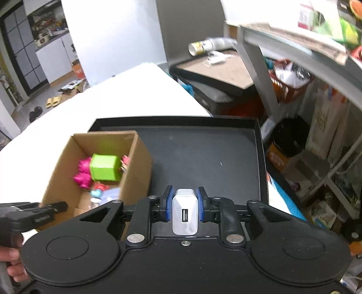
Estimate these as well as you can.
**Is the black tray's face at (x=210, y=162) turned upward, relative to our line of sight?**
Yep.

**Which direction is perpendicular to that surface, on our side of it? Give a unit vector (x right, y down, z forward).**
(-0.14, -0.59, -0.80)

